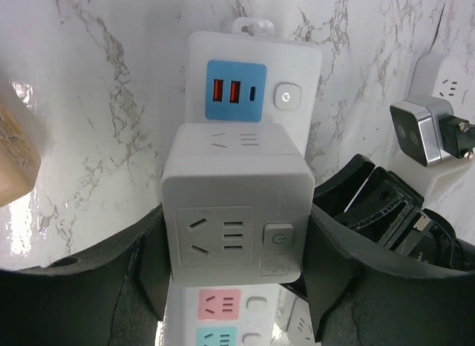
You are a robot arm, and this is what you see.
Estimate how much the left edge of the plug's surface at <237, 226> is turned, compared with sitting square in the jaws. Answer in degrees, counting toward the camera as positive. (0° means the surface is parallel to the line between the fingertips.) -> 5
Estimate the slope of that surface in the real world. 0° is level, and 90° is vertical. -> 25°
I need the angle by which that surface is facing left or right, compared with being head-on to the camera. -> 5° right
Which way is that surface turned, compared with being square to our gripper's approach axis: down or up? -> up
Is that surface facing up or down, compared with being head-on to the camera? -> down
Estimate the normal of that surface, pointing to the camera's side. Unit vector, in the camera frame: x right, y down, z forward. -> [0.07, 0.44, -0.90]
